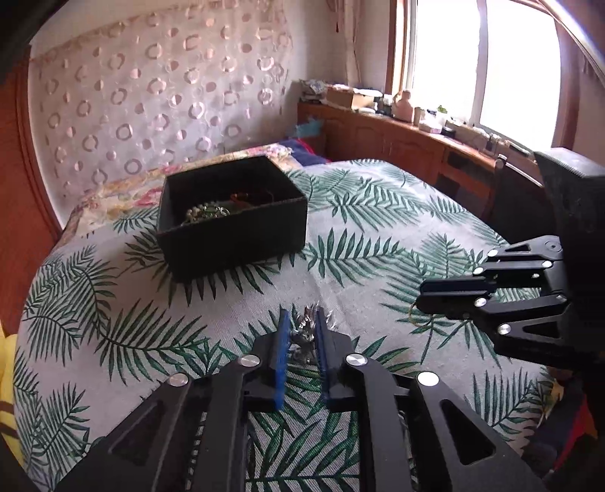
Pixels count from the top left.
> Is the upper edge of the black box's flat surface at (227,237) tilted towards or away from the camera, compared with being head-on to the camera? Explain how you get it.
Normal (right, down, forward): x=0.42, y=0.62, z=-0.66
Result: towards
